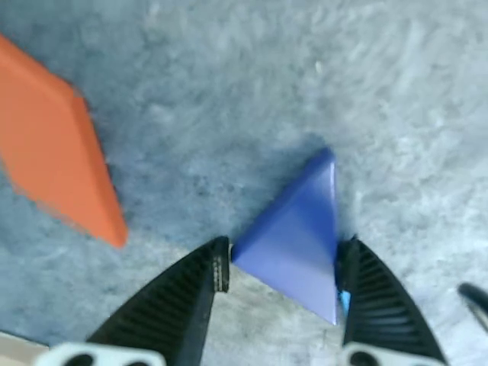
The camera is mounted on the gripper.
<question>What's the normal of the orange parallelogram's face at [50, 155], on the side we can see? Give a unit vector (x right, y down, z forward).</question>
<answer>x=-0.04, y=0.45, z=-0.89</answer>
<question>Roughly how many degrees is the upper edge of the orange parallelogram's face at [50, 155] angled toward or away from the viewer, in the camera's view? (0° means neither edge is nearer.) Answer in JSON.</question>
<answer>{"direction": "toward", "degrees": 26}</answer>
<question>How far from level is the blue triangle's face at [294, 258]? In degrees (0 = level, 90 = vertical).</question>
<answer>3 degrees</answer>
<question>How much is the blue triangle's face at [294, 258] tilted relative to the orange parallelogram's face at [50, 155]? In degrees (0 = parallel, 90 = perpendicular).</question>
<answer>3 degrees</answer>
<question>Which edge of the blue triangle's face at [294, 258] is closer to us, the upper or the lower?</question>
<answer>upper</answer>
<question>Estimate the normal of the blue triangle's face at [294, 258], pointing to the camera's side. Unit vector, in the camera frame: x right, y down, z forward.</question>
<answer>x=-0.09, y=0.43, z=-0.90</answer>
